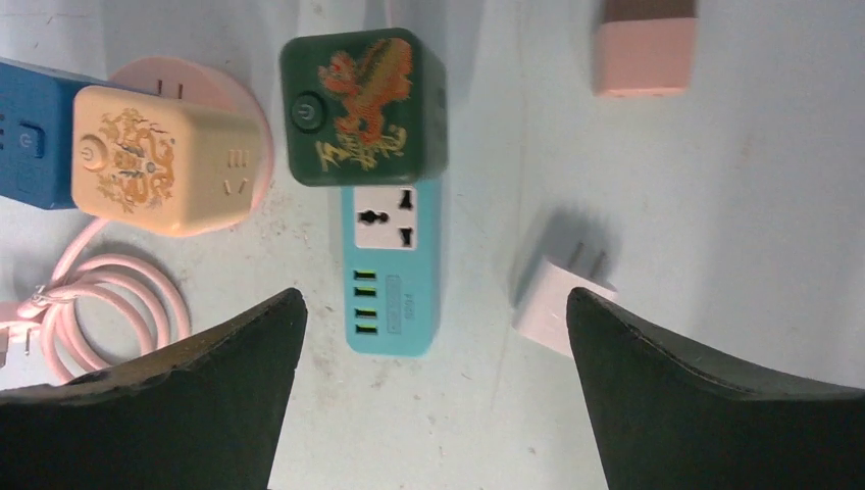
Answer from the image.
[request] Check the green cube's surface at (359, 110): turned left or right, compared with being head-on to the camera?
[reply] left
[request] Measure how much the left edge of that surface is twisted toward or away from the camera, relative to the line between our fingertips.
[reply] away by 11°
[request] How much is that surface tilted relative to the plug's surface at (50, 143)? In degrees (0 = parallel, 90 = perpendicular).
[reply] 3°
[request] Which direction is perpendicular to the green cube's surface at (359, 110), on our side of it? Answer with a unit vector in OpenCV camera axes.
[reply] [-0.21, 0.19, -0.96]
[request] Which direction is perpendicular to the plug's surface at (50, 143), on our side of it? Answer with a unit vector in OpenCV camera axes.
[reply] [-0.15, 0.18, -0.97]
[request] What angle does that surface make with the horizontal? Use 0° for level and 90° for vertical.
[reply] 1°
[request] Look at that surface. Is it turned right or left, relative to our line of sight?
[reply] left
